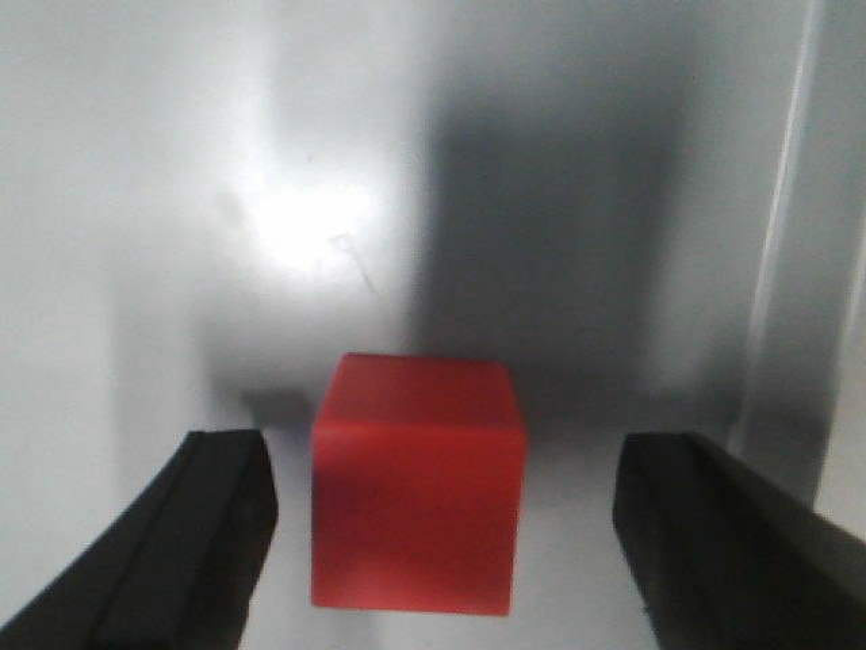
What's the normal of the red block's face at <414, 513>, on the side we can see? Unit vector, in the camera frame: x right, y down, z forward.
[-0.06, 0.25, -0.97]
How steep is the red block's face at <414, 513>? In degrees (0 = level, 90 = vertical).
3 degrees
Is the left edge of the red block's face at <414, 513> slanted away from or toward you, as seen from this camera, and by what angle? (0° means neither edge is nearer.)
6 degrees away from me
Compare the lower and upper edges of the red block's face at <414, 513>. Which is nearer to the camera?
The upper edge
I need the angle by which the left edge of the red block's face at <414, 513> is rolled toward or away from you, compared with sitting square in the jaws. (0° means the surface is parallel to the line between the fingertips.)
4 degrees away from me
